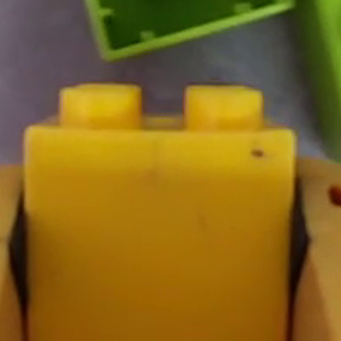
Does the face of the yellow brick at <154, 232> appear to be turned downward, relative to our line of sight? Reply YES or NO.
YES
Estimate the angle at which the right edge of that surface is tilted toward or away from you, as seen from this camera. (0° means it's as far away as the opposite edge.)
toward by 5 degrees
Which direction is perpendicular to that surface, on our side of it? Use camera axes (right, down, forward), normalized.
[-0.06, 0.15, -0.99]
